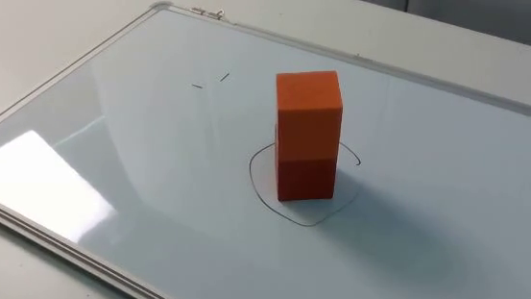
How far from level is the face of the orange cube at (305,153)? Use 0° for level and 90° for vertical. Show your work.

Normal (right, down, forward): (0.01, 0.66, -0.75)
Up: (-0.02, -0.77, -0.64)
Result: 88°

